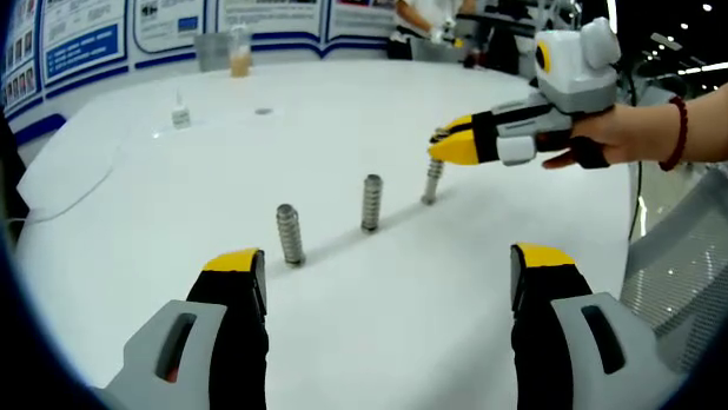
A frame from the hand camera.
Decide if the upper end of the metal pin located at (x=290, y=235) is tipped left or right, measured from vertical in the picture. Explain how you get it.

Ends: upper (x=285, y=204); lower (x=296, y=266)
Result: left

